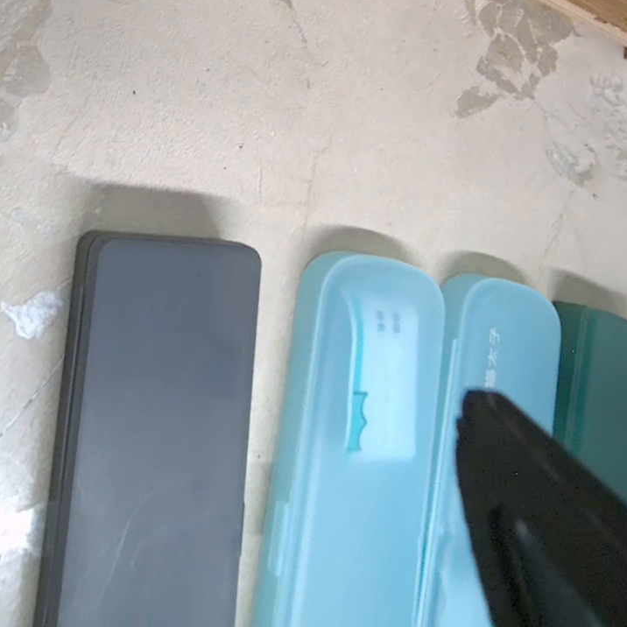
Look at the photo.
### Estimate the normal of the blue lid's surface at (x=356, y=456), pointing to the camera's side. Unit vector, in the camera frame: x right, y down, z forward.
(0.57, 0.19, -0.80)

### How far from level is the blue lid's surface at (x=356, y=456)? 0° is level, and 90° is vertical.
1 degree

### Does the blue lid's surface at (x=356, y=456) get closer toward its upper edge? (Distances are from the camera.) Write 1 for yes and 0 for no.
1

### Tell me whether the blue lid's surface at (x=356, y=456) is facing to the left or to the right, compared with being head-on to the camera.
Right

